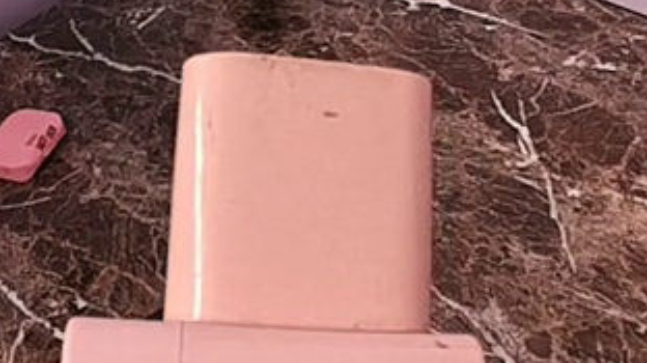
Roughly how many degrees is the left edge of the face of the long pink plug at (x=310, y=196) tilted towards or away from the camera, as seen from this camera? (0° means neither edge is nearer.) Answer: 11° towards the camera
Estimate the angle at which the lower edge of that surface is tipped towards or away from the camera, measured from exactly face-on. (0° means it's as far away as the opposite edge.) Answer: 12° towards the camera
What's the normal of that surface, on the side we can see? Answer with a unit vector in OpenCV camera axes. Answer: [0.21, -0.22, -0.95]
